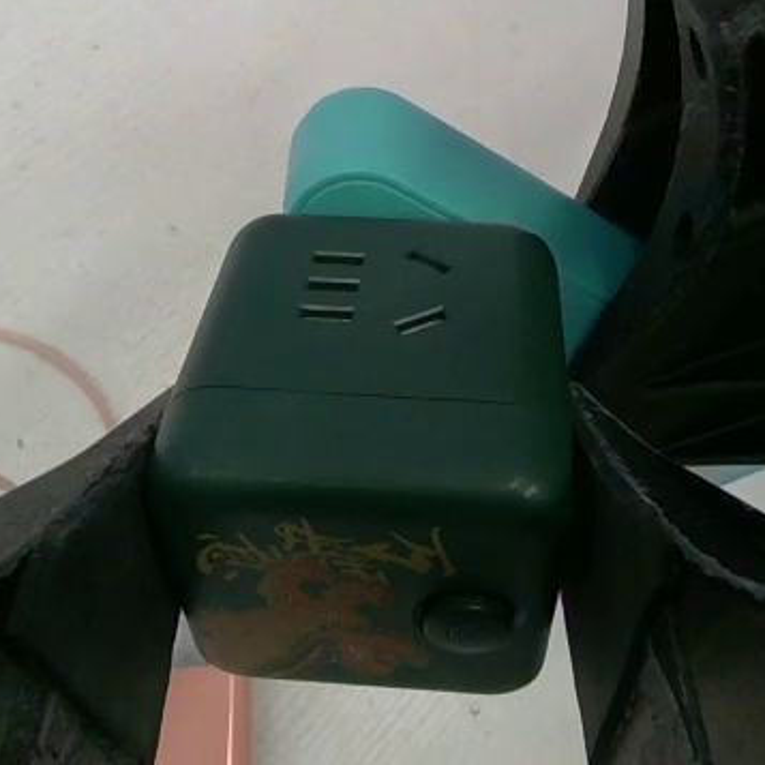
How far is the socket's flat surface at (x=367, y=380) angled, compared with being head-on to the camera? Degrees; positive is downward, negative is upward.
-40

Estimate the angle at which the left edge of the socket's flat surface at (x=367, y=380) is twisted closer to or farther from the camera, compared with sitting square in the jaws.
0 degrees

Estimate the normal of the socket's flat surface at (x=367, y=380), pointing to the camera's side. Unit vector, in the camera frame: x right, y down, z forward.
(-0.02, -0.64, -0.77)

